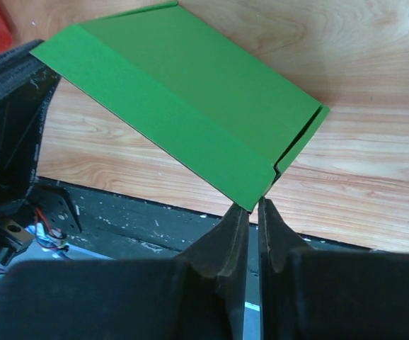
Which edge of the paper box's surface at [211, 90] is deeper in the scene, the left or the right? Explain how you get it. Normal (right, down, forward): x=0.30, y=-0.63, z=-0.72
Result: Right
